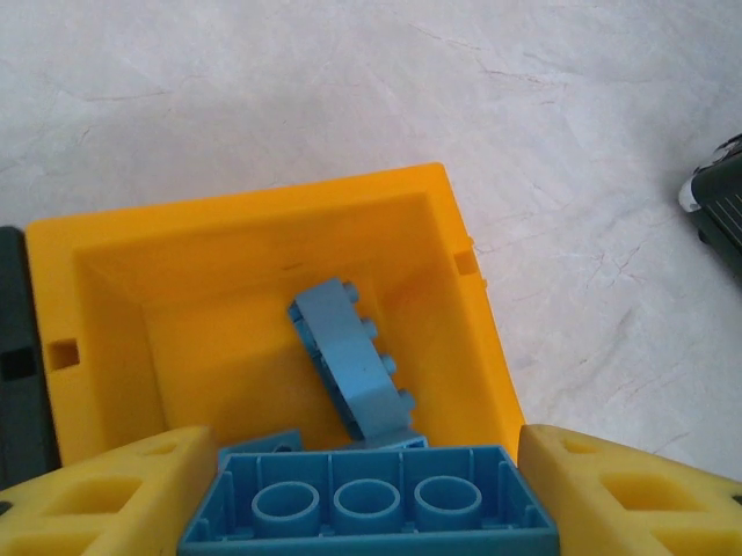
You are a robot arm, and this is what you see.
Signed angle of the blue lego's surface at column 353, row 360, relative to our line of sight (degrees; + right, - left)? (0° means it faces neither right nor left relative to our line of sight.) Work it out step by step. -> Normal (right, down, forward): (0.23, -0.23, -0.94)
Result: 11
